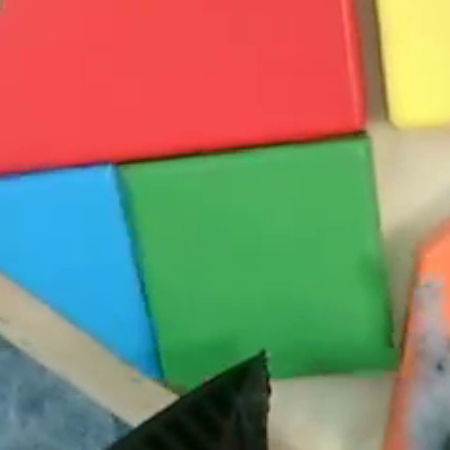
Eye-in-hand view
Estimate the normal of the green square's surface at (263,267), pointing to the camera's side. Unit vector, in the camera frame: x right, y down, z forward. x=-0.19, y=0.27, z=-0.94
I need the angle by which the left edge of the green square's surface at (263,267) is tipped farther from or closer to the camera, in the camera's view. 9° farther
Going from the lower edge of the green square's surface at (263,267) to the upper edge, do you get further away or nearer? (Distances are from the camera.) nearer
